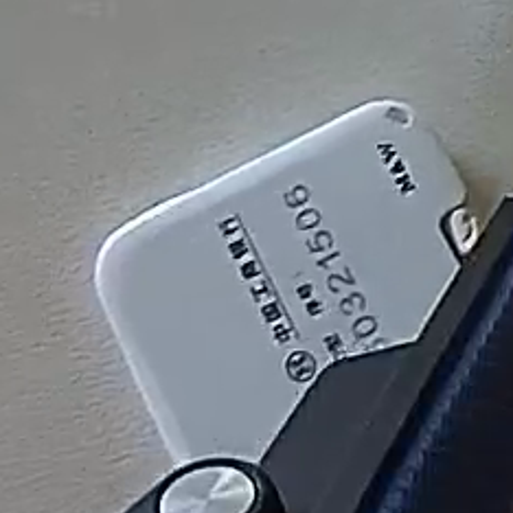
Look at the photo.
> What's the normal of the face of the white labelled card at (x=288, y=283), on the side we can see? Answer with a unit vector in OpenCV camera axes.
[-0.20, -0.16, -0.97]
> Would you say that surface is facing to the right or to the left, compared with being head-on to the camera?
To the left
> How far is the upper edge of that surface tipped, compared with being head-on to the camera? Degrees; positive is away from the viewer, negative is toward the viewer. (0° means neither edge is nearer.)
8
